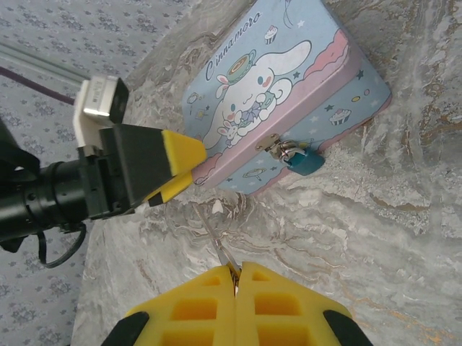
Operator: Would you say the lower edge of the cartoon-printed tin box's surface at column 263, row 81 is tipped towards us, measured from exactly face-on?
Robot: yes
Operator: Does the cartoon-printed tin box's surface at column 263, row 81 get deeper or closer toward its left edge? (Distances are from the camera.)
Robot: deeper
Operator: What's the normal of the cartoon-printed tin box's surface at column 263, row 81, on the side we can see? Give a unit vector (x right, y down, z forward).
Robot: [-0.78, -0.16, -0.61]
